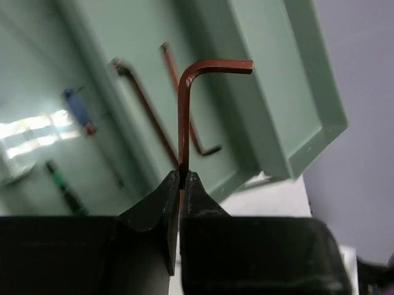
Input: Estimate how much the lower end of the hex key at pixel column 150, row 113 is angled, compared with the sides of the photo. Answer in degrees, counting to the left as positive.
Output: -27
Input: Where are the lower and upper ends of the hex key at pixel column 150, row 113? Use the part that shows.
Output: column 177, row 166 and column 120, row 55
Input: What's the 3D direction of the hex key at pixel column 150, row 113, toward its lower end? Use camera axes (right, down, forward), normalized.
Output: (0.42, 0.87, 0.25)
